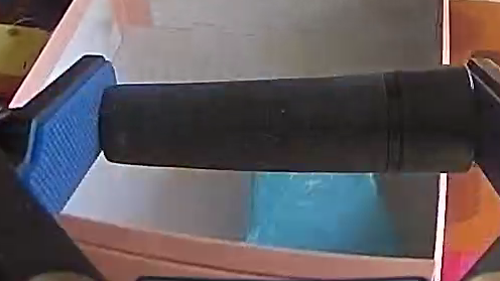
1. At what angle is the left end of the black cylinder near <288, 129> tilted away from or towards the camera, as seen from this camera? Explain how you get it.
Ends: left <100, 128>; right <475, 120>
Axis, right to left (right, down, forward): (-0.99, 0.01, 0.16)
Result: away by 7 degrees
